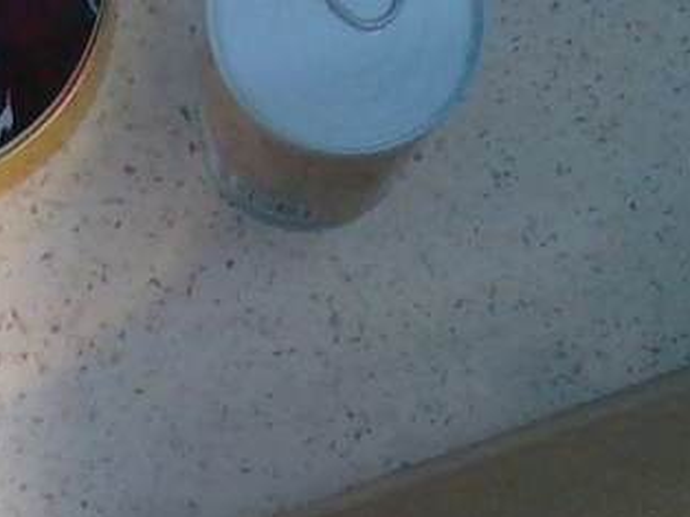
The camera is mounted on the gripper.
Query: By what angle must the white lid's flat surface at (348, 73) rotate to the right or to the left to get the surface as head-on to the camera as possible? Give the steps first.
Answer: Normal (right, down, forward): (0.22, -0.32, -0.92)
Result: Turn it left by 14°.
